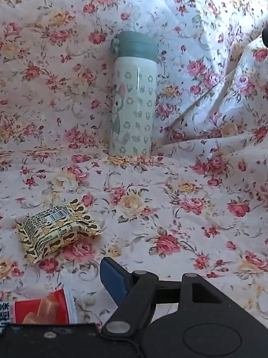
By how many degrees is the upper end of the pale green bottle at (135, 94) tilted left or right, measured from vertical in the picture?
Right by 3°
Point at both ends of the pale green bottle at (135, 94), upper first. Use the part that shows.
(136, 31) and (129, 158)
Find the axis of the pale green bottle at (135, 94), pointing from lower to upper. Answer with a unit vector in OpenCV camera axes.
x=0.15, y=-0.93, z=-0.33
